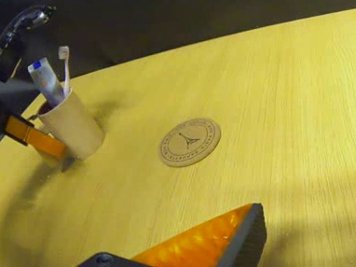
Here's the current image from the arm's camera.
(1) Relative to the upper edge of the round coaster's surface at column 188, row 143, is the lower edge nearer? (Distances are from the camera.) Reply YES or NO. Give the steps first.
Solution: Normal (right, down, forward): x=-0.47, y=-0.67, z=-0.58
Result: YES
